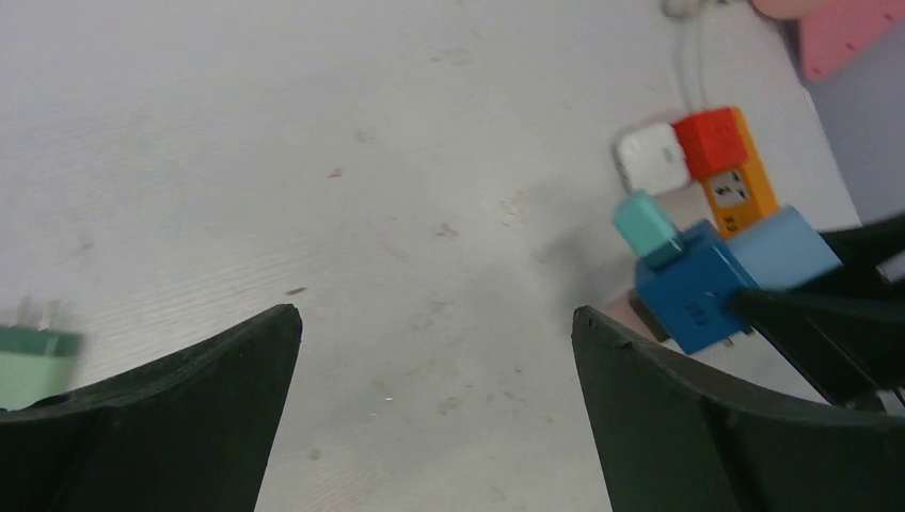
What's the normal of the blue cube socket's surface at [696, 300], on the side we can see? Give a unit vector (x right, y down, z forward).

[-0.43, 0.30, -0.85]

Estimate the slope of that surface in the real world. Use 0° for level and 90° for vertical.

58 degrees.

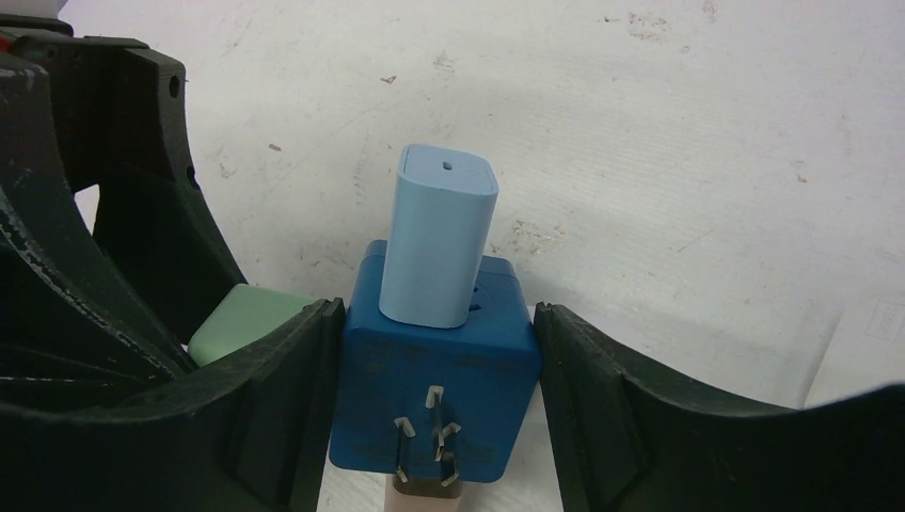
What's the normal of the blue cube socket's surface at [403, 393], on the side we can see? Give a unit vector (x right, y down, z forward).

[0.02, 0.39, -0.92]

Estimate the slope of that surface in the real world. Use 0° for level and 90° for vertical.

47 degrees.

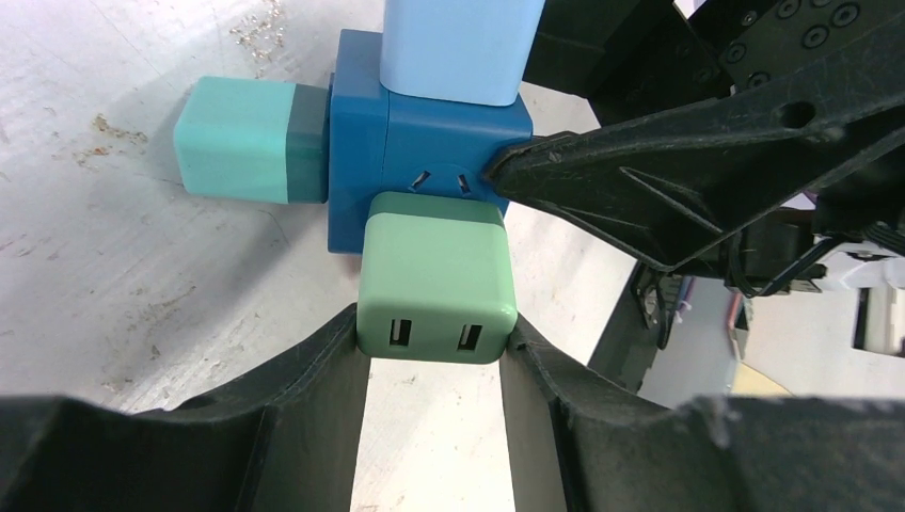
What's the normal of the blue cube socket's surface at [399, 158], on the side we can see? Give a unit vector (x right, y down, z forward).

[0.06, 0.68, -0.73]

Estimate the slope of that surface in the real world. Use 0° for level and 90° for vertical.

53 degrees.

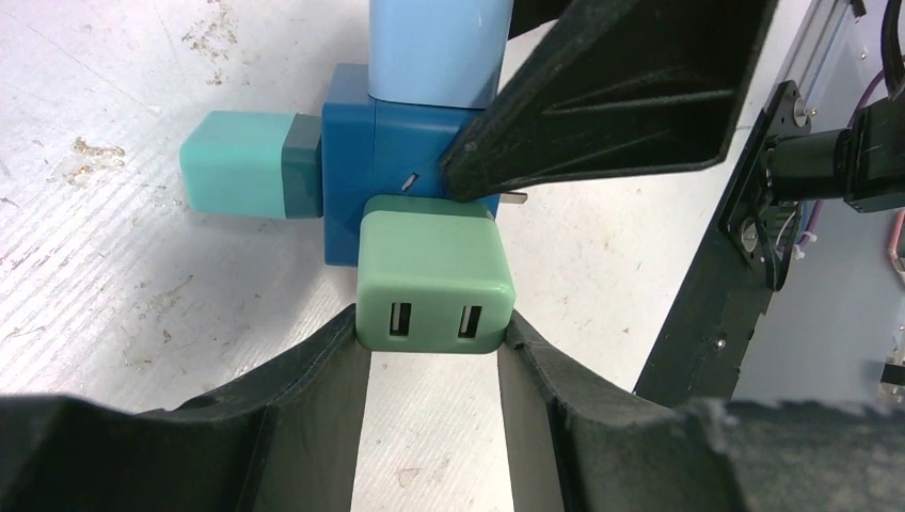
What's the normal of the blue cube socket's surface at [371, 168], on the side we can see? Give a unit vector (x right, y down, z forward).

[-0.01, 0.56, -0.83]

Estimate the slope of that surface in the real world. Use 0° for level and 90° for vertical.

45 degrees.

